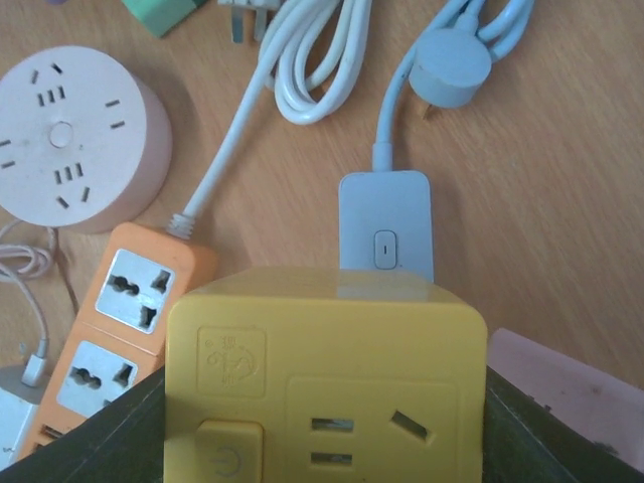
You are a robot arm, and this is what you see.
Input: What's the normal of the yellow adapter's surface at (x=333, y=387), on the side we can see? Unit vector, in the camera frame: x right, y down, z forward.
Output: x=-0.03, y=0.01, z=-1.00
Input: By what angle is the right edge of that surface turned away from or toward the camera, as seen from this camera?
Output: 0 deg
